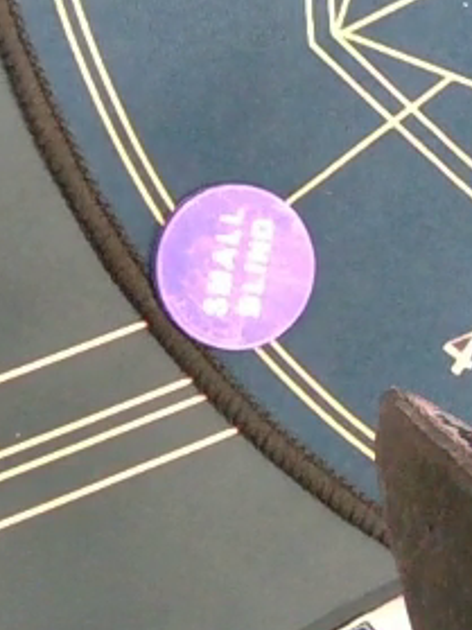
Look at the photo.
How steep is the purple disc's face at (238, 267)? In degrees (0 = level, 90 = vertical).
1 deg.
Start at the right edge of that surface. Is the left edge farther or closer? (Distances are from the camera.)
Closer.
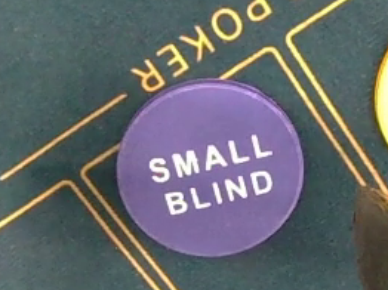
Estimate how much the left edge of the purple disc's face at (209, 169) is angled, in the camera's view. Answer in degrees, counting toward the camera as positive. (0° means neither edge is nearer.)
2
